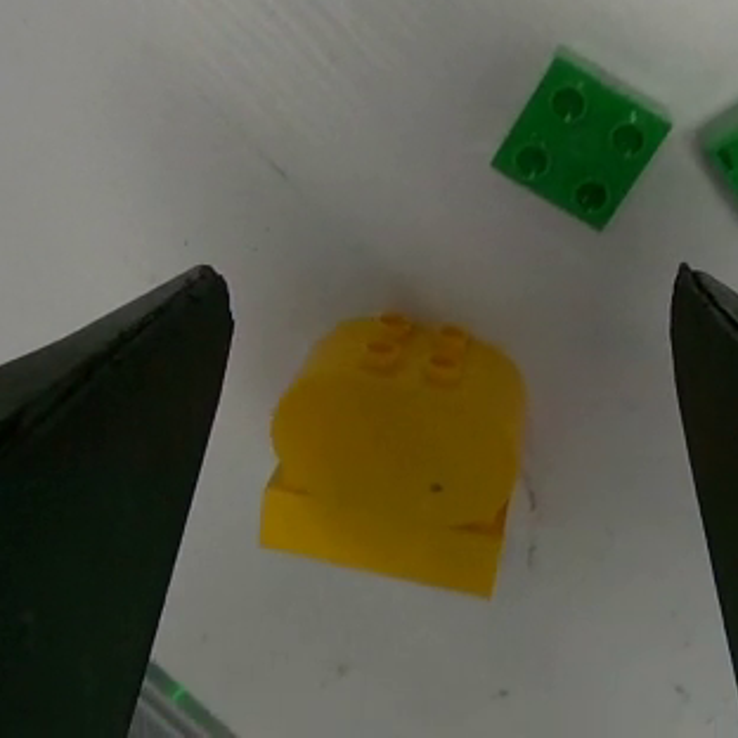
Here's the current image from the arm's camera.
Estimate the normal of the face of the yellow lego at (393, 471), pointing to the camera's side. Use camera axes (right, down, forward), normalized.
[-0.22, 0.46, -0.86]
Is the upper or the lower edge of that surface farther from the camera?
the lower edge
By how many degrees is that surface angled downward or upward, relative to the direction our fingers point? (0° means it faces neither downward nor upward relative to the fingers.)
upward by 35°
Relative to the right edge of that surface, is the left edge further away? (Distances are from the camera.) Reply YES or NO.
YES
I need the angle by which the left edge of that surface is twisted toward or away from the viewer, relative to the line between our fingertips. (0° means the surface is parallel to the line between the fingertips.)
away from the viewer by 6°
